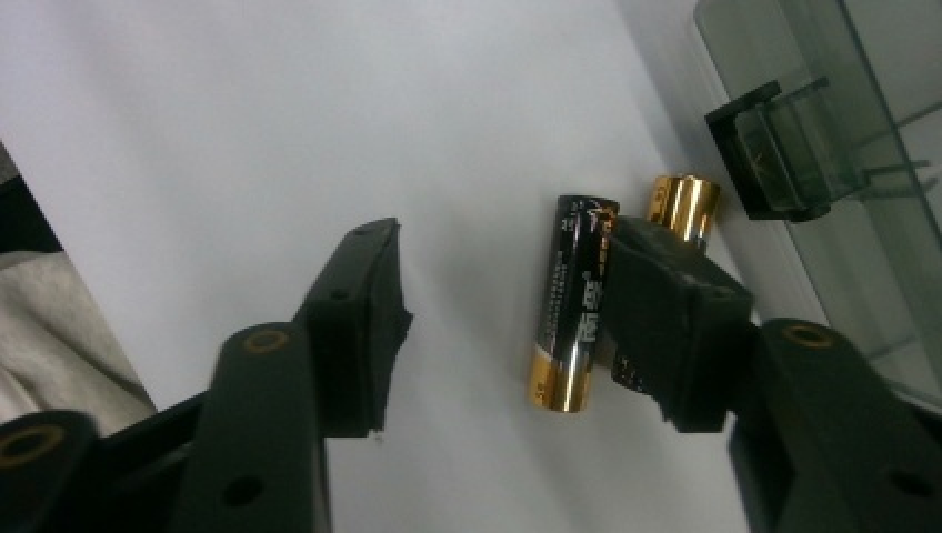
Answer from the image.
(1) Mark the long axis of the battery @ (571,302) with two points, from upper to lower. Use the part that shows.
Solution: (588,196) and (553,410)
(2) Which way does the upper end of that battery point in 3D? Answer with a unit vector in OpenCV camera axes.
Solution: [0.13, -0.98, -0.15]
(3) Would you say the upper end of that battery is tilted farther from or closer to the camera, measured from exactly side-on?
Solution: closer to the camera
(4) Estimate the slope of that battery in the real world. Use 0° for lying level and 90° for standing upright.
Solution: 2°
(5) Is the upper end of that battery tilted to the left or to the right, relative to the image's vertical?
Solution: to the right
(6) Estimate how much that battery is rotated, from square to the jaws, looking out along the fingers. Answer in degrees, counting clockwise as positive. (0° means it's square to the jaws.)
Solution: 7
